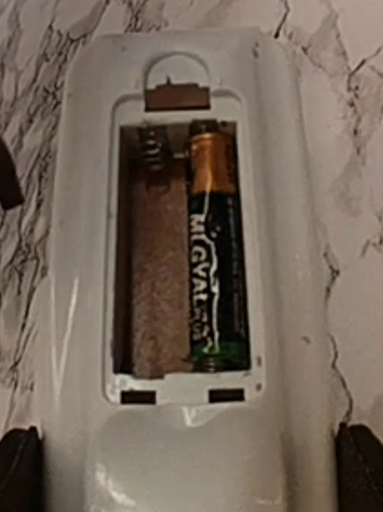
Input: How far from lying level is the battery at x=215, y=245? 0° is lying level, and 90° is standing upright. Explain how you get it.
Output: Ends: lower x=223, y=370; upper x=207, y=120
Axis, upper to lower (right, down, forward): (0.04, 0.94, -0.34)
Up: (-0.63, -0.37, -0.68)
Result: 8 degrees
